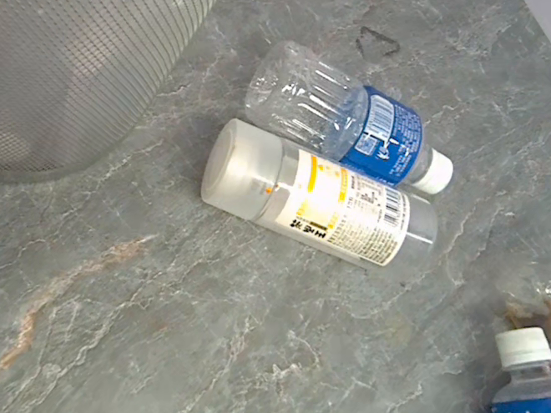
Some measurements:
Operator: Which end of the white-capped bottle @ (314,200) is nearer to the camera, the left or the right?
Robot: the left end
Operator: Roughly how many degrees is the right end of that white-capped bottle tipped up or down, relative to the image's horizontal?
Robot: 24° down
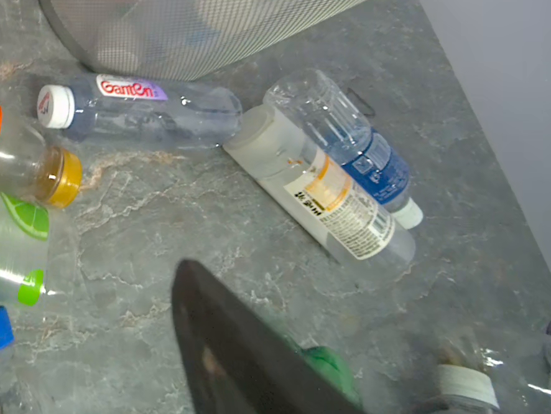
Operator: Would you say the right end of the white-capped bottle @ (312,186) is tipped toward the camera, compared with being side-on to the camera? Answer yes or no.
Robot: no
